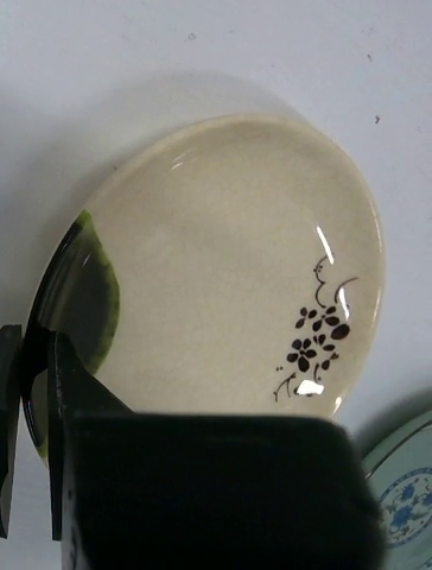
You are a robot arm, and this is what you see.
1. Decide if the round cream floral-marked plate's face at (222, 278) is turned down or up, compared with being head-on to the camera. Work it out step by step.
Normal (right, down, forward): (0.56, 0.28, -0.78)
Result: down
